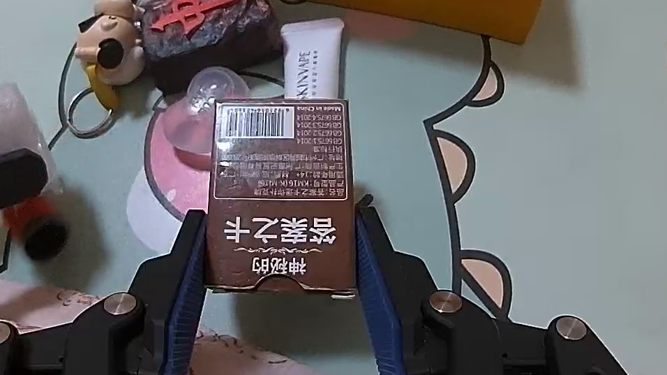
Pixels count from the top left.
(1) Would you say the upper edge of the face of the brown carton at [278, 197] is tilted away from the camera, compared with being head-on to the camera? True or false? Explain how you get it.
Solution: Normal (right, down, forward): (0.04, -0.26, -0.96)
Result: True.
